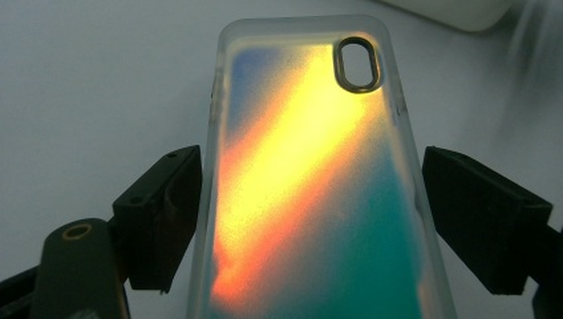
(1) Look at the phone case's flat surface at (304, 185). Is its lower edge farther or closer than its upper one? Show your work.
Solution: Normal (right, down, forward): [-0.04, -0.44, -0.90]
Result: Closer
